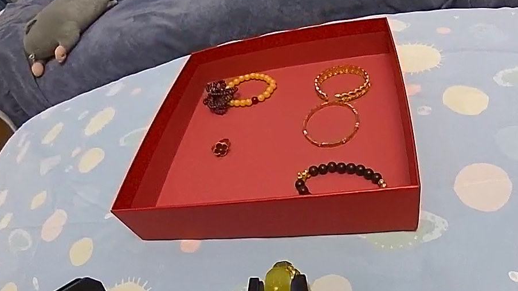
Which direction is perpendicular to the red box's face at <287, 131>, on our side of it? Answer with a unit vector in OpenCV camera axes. [-0.33, -0.68, -0.65]
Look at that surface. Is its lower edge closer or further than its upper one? Closer
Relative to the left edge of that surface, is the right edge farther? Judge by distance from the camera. No
